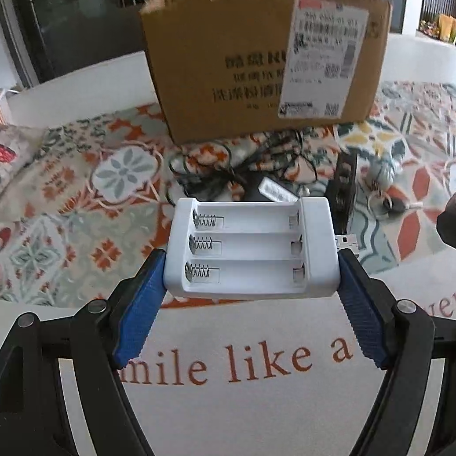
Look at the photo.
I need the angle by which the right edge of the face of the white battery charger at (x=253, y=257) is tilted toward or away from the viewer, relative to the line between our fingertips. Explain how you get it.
Normal (right, down, forward): [-0.08, -0.45, -0.89]
Line between the fingertips: [1.00, 0.01, -0.07]
Result: Toward by 1 degree.
